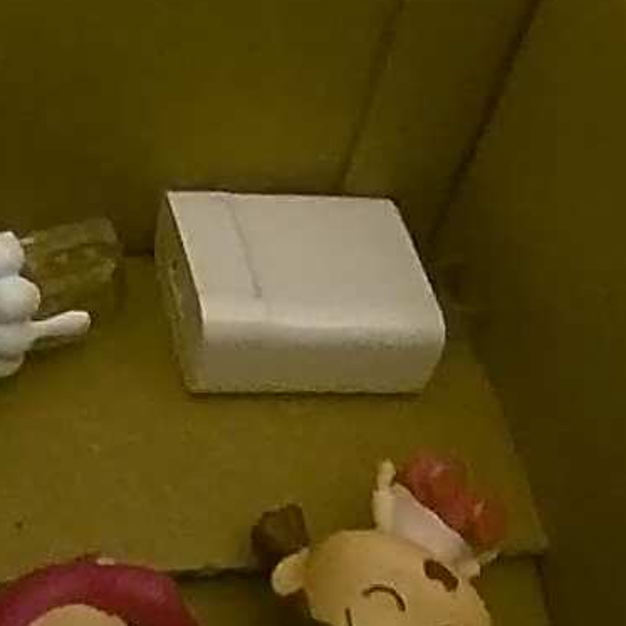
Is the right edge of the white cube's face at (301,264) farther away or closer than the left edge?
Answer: farther away
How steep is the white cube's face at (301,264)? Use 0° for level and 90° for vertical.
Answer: 5 degrees
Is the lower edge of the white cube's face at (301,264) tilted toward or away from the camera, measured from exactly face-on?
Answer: toward the camera
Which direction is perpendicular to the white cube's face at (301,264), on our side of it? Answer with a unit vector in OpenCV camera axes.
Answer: (0.29, -0.58, -0.76)
